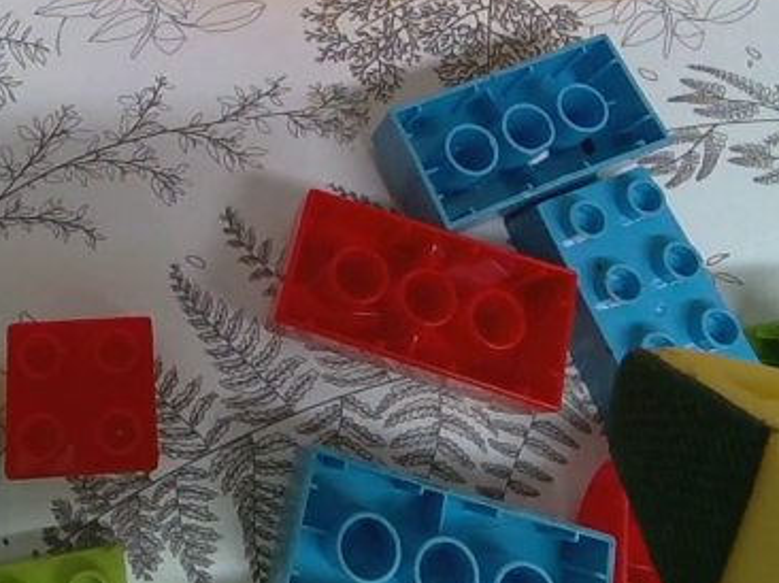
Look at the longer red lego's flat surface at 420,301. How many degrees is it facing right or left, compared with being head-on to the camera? 17 deg right
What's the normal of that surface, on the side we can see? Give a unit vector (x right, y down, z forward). [0.26, -0.10, -0.96]
